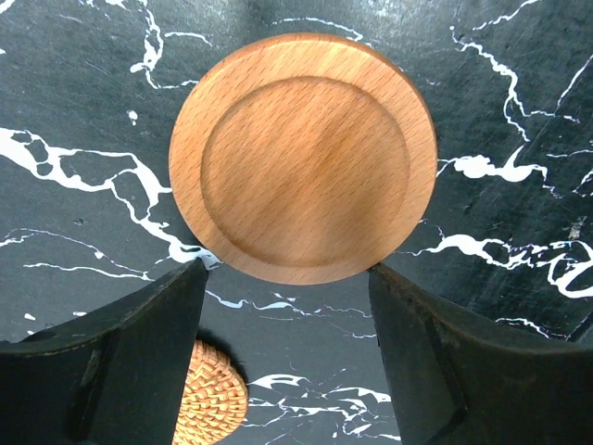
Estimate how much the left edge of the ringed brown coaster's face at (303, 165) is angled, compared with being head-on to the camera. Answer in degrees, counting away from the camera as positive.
-3
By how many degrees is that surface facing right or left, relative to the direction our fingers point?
2° right
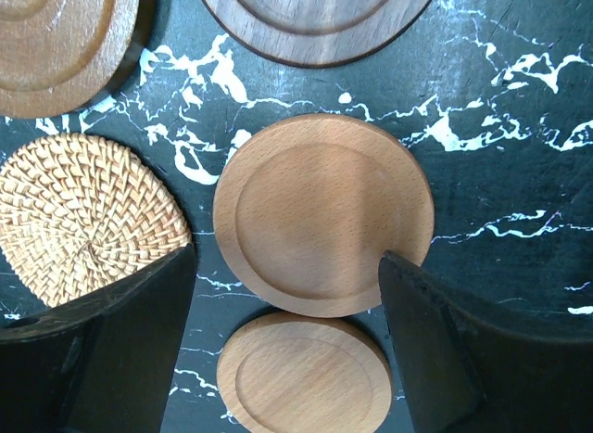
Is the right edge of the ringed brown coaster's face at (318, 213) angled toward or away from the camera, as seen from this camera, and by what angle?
3° toward the camera
